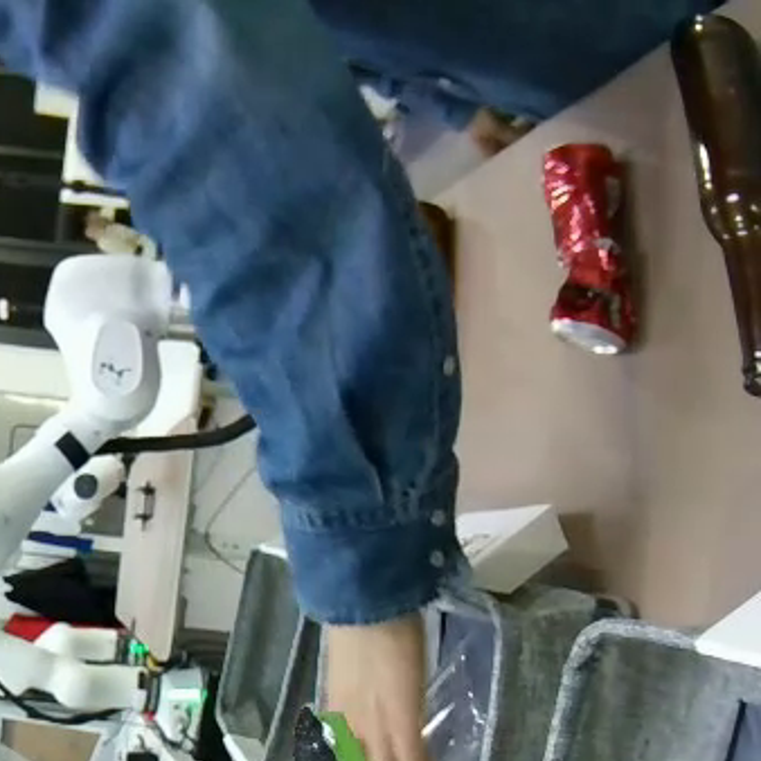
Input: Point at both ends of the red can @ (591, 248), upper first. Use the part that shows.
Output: (579, 145) and (597, 351)
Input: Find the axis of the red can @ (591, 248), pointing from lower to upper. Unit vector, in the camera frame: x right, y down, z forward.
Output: x=0.06, y=-0.95, z=0.29
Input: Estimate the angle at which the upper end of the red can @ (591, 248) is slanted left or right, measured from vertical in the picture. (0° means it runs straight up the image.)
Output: Left by 5°
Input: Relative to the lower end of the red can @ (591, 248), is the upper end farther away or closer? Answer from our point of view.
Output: Farther away
